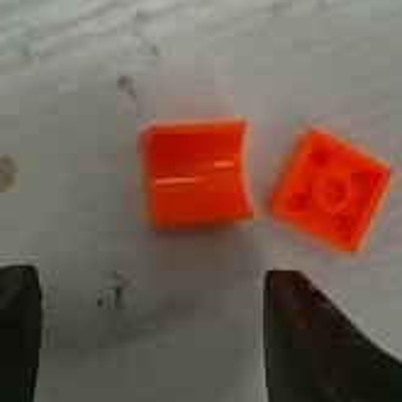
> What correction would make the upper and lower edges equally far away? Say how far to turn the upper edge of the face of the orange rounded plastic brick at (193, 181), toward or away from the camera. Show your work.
Normal (right, down, forward): (0.06, -0.05, -1.00)
Result: Turn it toward the camera by 4°
